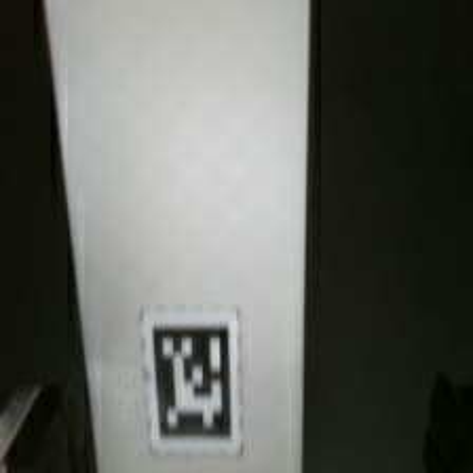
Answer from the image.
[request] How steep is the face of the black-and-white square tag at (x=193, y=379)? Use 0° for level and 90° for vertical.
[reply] 0°
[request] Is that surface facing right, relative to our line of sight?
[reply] no
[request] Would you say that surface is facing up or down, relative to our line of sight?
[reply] down
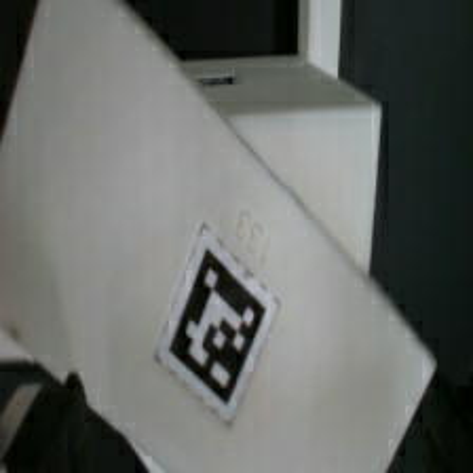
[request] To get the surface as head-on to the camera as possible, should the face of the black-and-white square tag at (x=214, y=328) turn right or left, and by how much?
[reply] 0°
